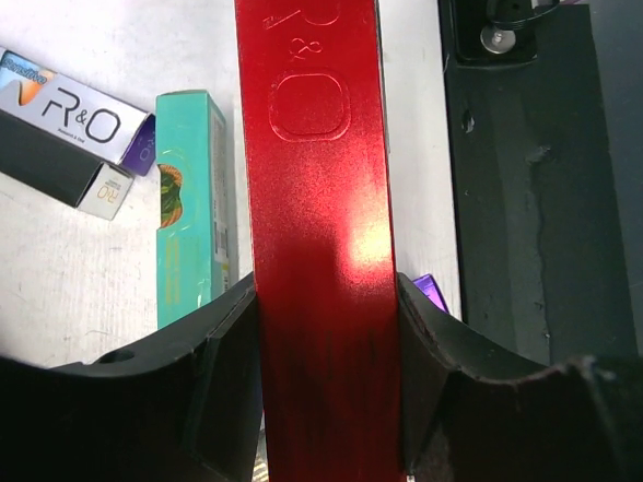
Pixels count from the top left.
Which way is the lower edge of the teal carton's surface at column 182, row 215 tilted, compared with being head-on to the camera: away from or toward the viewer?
toward
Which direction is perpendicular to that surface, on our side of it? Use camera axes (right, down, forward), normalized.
(-0.03, -0.15, -0.99)
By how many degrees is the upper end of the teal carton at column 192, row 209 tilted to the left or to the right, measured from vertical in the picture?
left by 1 deg
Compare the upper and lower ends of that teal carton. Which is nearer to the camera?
lower
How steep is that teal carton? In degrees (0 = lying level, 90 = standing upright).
1 deg
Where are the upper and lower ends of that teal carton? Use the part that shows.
column 191, row 89 and column 194, row 326
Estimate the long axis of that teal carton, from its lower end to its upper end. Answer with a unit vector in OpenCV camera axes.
(-0.07, -0.98, 0.16)
